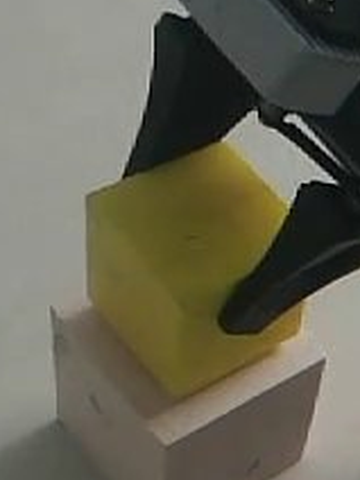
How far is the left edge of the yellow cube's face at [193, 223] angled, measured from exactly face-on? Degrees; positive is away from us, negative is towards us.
-2
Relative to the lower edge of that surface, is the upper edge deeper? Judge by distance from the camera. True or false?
True.
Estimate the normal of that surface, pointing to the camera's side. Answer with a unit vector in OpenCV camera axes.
[0.02, -0.64, -0.76]
